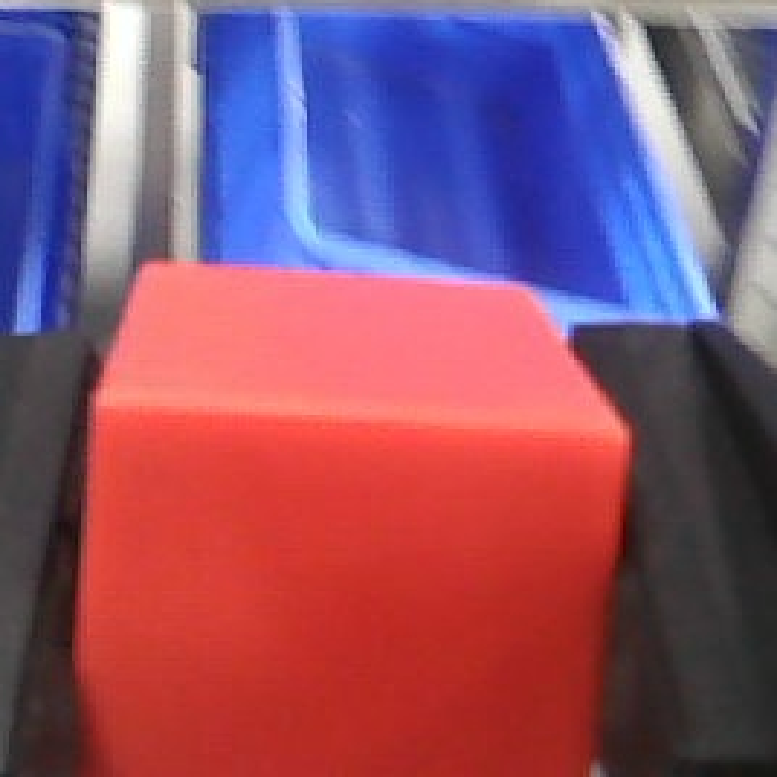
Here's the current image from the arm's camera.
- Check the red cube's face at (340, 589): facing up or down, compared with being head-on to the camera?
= Down
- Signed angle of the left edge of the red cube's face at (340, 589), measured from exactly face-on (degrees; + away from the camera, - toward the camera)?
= -5
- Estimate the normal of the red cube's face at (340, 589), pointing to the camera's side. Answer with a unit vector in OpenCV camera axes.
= x=0.09, y=0.50, z=-0.86
